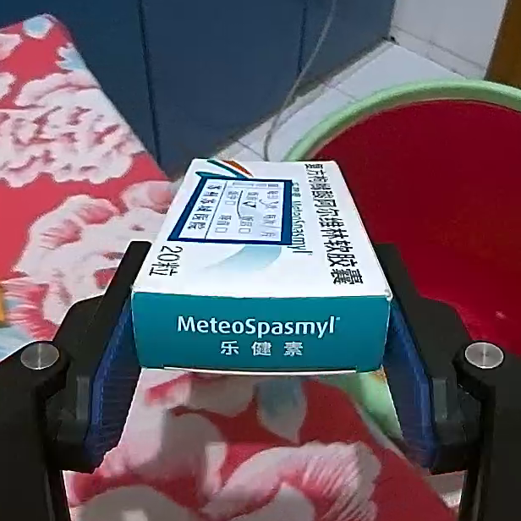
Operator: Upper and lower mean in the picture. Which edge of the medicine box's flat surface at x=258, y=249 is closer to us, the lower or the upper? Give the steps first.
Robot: Normal (right, down, forward): (0.01, -0.89, -0.46)
Result: Lower.
